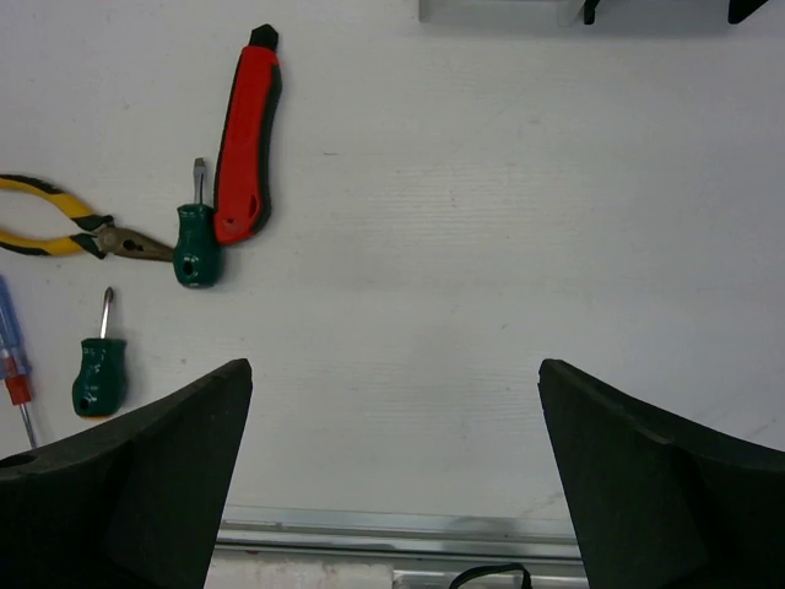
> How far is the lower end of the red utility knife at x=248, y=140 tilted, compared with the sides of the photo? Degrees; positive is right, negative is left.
-8
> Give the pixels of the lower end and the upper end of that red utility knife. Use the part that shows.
x=234, y=246 and x=264, y=23
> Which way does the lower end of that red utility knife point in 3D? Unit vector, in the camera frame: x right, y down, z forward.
x=-0.14, y=0.99, z=0.02
